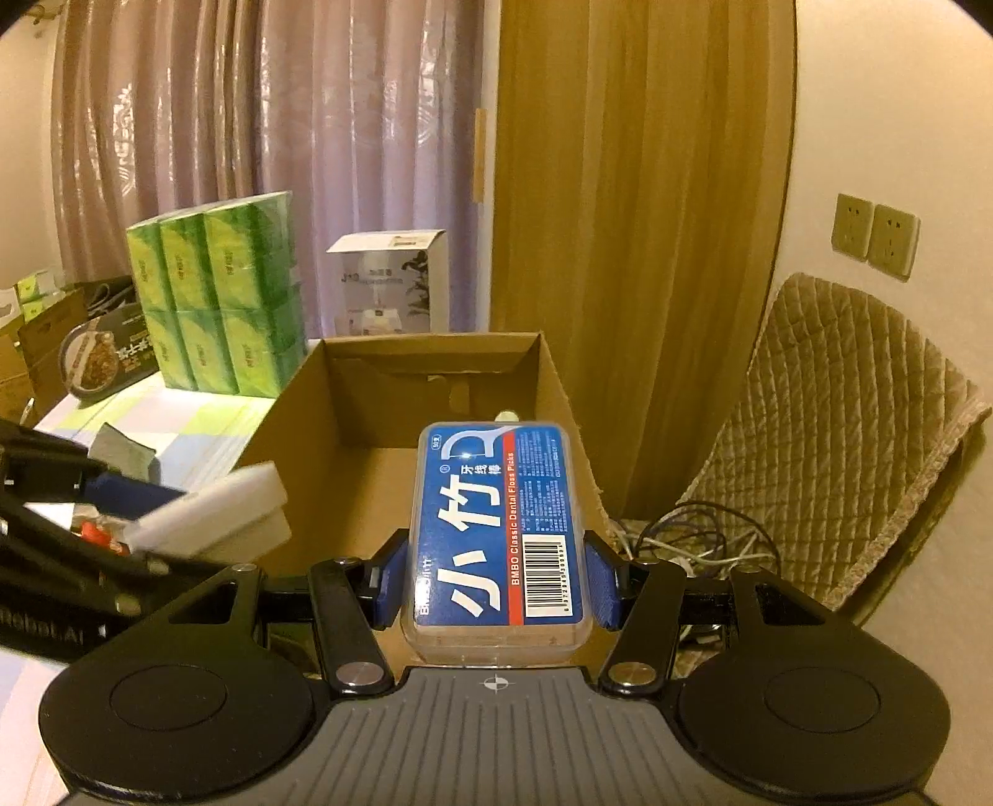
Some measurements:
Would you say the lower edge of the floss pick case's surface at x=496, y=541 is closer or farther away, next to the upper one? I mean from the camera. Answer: Closer.
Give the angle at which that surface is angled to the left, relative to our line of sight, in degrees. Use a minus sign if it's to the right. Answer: 0
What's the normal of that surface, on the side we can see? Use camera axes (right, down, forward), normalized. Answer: x=0.01, y=-0.71, z=-0.71
